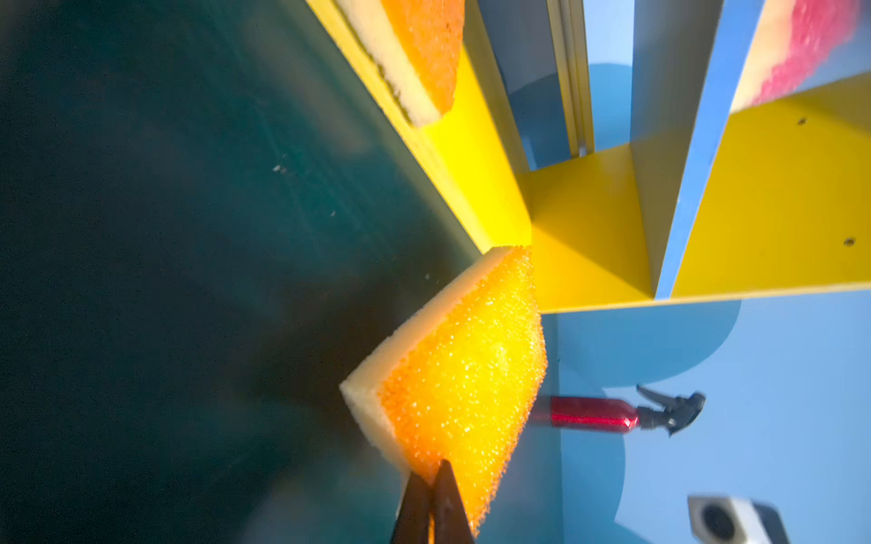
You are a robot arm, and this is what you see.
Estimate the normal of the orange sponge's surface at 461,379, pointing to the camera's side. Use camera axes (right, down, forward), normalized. (0.75, -0.19, -0.63)
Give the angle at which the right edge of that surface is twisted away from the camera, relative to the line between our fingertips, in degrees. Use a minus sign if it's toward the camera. 47
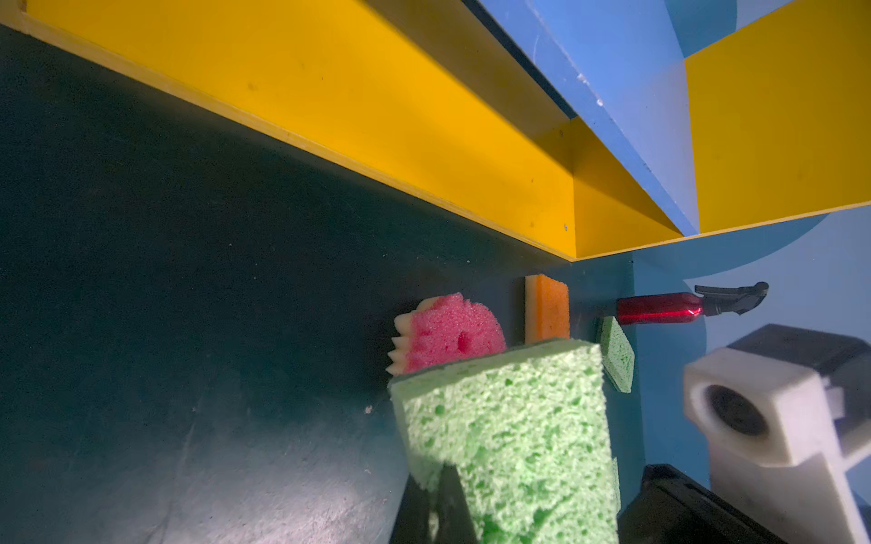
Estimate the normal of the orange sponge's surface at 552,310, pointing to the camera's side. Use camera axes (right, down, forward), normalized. (0.66, -0.14, -0.74)
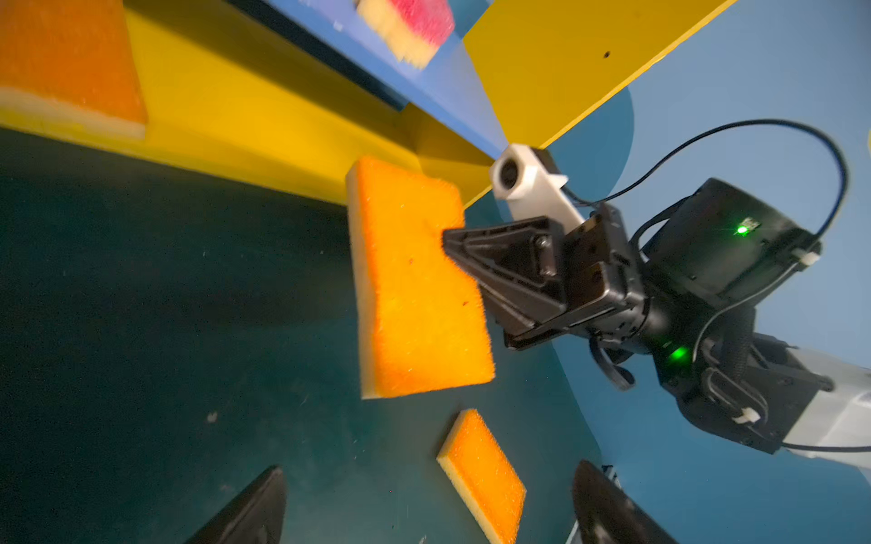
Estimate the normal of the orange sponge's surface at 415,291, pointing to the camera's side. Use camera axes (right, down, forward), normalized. (0.54, -0.34, -0.77)
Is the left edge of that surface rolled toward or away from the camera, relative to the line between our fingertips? toward
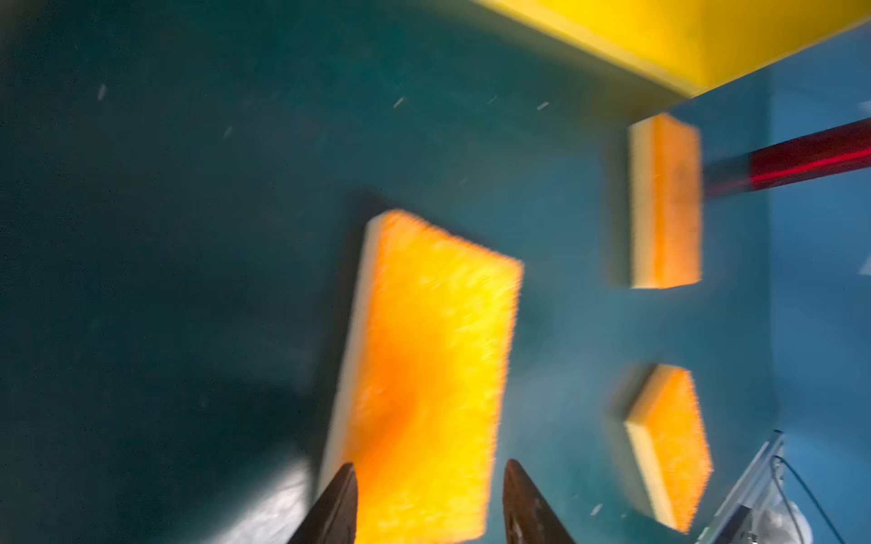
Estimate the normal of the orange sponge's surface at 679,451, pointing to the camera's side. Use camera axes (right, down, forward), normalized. (0.50, -0.05, -0.86)
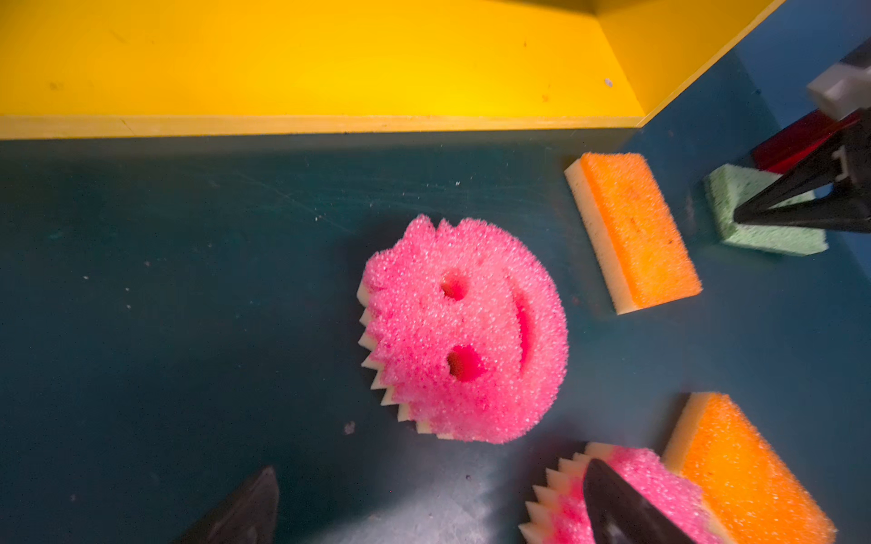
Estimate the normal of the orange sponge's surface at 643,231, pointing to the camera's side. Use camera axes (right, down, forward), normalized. (0.32, -0.35, -0.88)
